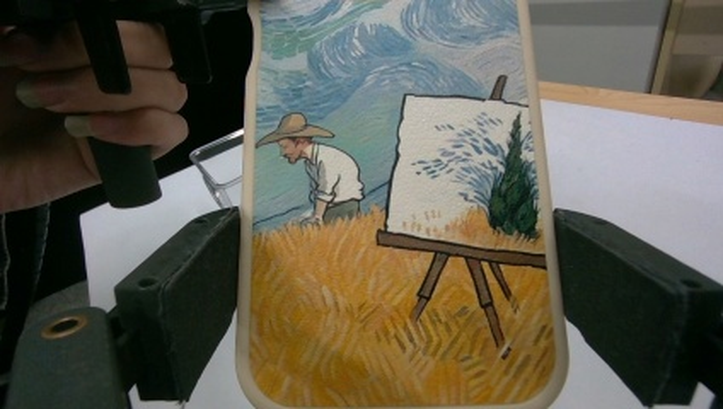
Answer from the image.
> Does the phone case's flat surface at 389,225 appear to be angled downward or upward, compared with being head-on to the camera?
Up.
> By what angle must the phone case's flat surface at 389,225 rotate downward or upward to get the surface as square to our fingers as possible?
Turn it 30° down.
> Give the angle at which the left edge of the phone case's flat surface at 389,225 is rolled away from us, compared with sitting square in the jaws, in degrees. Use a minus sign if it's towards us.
3
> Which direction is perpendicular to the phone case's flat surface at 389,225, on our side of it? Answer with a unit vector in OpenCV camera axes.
[-0.04, -0.21, -0.98]
